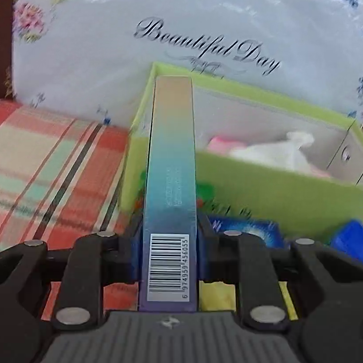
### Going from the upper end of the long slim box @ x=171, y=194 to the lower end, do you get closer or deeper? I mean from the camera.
Closer

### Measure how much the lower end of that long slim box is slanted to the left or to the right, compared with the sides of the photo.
To the left by 1 degree

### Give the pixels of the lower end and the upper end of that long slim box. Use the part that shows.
x=169, y=312 and x=173, y=75

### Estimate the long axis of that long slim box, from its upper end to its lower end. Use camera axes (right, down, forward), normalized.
(0.01, 0.76, -0.65)

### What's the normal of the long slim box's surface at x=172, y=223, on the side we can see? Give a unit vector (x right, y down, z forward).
(0.04, -0.66, -0.75)

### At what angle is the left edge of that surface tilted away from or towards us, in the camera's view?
Towards us by 2 degrees

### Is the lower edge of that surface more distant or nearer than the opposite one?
Nearer

